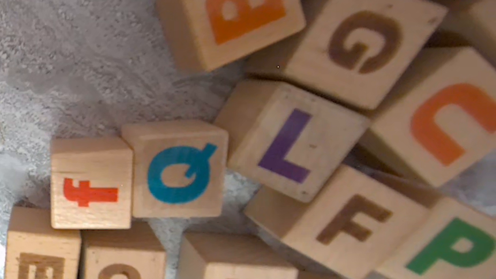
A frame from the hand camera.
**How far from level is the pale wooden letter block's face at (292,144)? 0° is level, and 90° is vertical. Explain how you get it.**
Normal (right, down, forward): x=0.40, y=0.18, z=-0.90
Up: x=0.40, y=0.19, z=-0.90
Result: 0°

